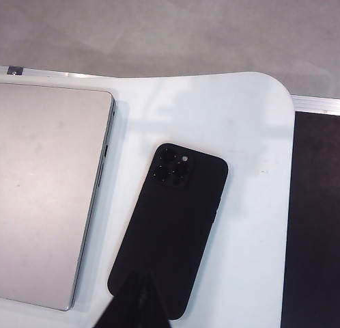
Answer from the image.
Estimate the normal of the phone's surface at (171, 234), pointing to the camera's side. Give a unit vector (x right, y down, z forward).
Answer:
[-0.03, -0.22, -0.97]
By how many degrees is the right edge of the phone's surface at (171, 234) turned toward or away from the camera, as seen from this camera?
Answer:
1° toward.
